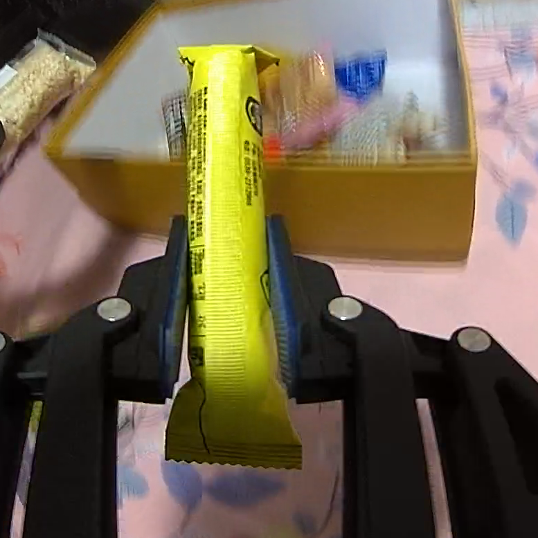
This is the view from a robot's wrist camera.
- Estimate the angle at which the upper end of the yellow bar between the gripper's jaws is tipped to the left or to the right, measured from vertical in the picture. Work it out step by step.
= Ends: upper (223, 44); lower (231, 473)
Result: to the left by 1°
